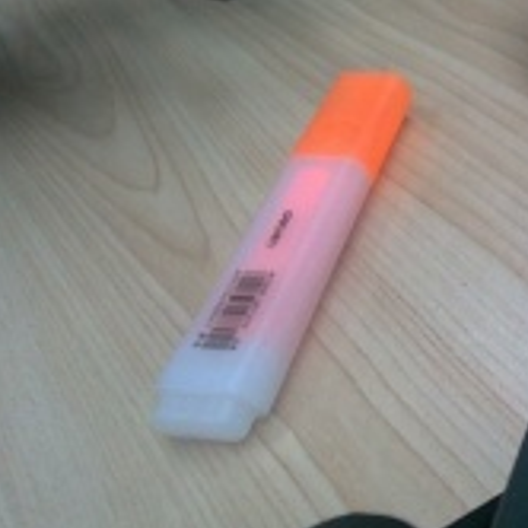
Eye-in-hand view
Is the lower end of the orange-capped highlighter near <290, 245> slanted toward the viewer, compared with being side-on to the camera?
yes
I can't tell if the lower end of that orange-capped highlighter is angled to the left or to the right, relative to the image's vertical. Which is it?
to the left
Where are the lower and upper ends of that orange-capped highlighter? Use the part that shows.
<191, 442> and <381, 66>
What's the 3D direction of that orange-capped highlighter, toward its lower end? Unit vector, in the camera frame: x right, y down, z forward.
(-0.37, 0.80, -0.48)
